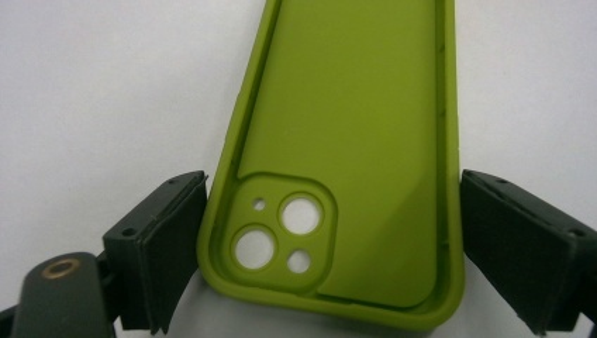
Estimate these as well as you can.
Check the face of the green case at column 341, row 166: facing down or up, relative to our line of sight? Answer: Up.
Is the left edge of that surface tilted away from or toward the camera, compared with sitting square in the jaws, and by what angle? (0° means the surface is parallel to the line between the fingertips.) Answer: Away from the camera by 1 deg.
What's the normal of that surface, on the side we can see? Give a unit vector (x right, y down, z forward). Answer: (-0.03, -0.32, -0.95)
